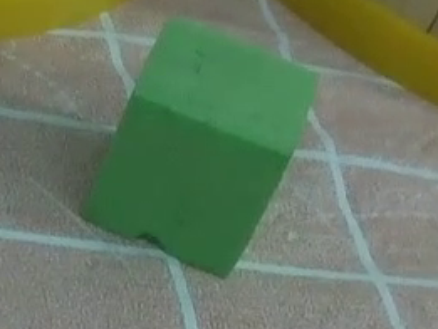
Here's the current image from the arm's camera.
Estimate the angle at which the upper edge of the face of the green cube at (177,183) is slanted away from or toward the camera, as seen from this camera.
32° toward

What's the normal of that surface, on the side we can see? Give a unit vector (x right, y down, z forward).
[-0.17, 0.52, -0.84]

